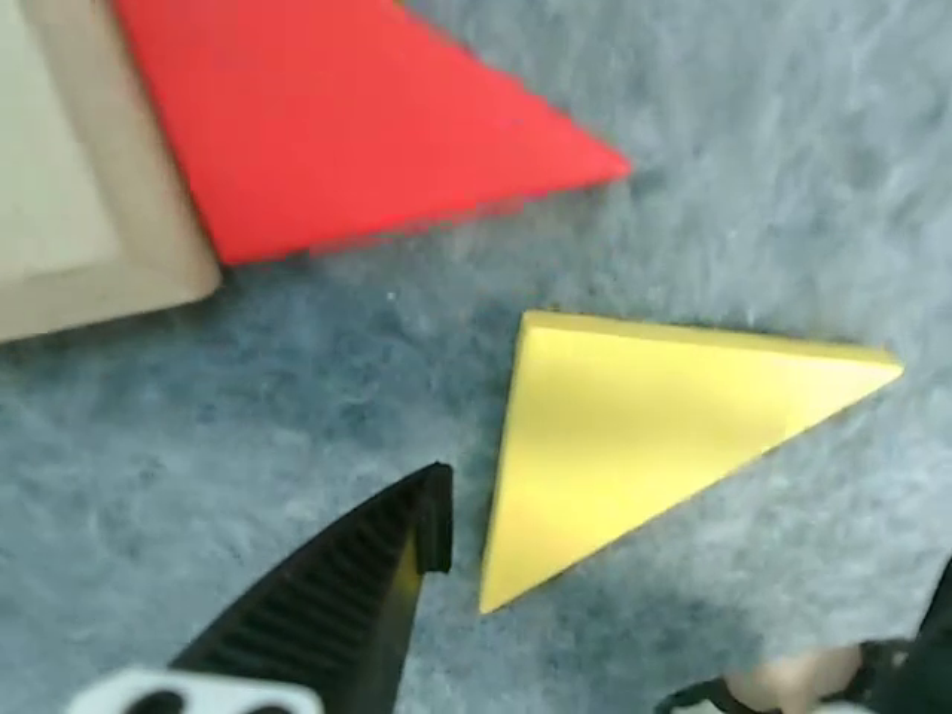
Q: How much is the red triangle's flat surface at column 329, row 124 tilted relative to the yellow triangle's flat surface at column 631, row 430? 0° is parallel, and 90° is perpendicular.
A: 4°.
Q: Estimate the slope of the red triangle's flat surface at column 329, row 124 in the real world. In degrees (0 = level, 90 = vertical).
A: 3°.
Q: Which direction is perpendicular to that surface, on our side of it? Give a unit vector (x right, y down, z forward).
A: x=-0.06, y=0.38, z=-0.92
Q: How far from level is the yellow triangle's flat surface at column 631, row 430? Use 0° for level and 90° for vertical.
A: 1°.
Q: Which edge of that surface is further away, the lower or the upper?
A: The lower edge.
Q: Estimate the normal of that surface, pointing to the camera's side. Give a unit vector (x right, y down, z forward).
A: x=-0.03, y=0.43, z=-0.90
